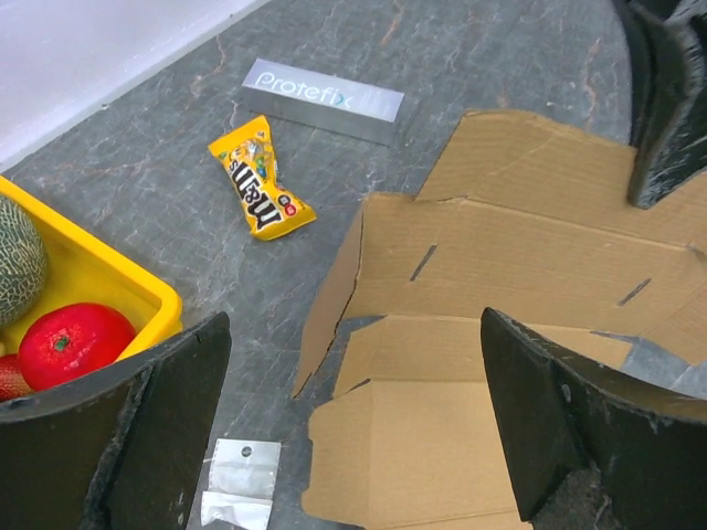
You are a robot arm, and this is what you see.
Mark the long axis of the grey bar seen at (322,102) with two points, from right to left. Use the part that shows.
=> (397,121) and (242,82)
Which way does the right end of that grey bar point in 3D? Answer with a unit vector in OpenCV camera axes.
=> x=0.95, y=0.28, z=-0.13
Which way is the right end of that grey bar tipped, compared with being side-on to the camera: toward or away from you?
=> toward
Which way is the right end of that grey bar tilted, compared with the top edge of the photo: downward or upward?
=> down
